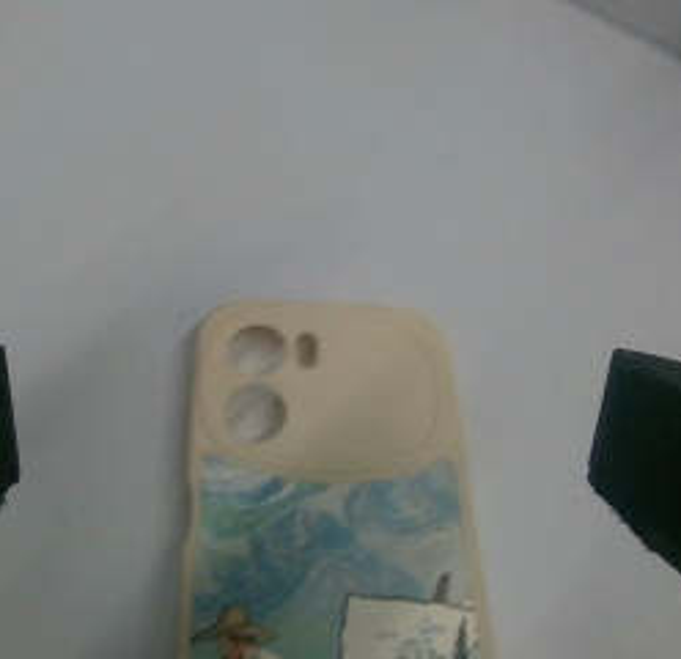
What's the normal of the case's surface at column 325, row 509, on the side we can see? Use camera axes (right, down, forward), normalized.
[0.18, -0.50, -0.84]
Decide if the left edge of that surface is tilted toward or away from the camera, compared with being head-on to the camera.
Toward
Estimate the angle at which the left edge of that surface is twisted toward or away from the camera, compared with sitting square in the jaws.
3 degrees toward
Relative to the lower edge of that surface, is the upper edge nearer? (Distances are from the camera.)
No
